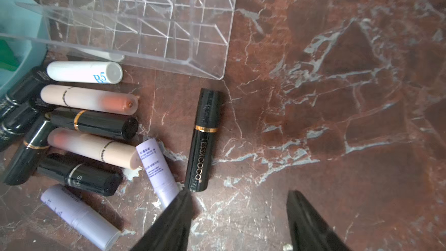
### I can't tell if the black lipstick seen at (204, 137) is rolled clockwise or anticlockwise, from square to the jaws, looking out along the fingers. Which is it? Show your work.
Ends: upper (213, 90); lower (193, 191)
Axis, lower to upper (right, down, forward): x=0.20, y=-0.97, z=-0.14
Fingers: x=0.08, y=-0.57, z=0.82
Result: Clockwise

